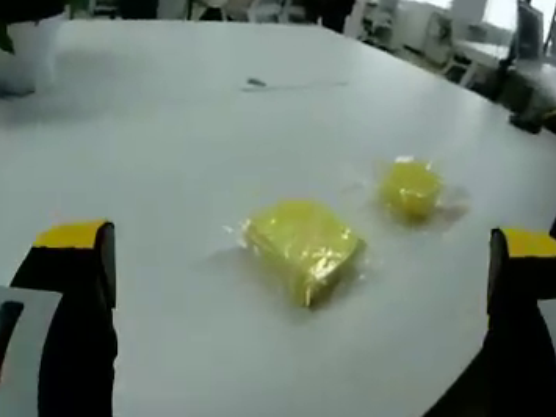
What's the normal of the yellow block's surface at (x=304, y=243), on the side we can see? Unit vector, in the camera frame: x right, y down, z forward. [0.18, -0.72, -0.67]
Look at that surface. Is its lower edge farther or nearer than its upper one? Nearer.
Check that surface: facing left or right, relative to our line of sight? Right.
